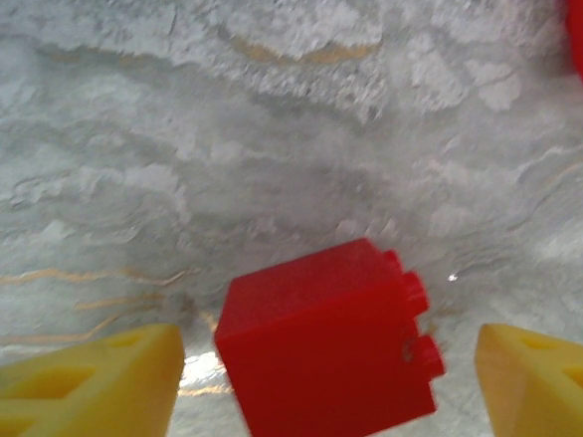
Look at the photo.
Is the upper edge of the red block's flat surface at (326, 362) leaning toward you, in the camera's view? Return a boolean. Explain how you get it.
Normal (right, down, forward): x=0.02, y=0.19, z=-0.98
Result: True
